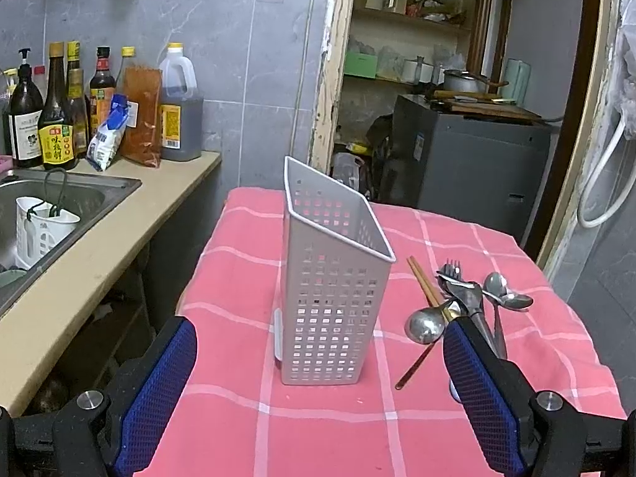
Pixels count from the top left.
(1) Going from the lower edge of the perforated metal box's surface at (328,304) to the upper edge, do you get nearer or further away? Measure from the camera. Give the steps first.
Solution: Normal (right, down, forward): [0.07, 0.51, -0.86]
Result: Nearer
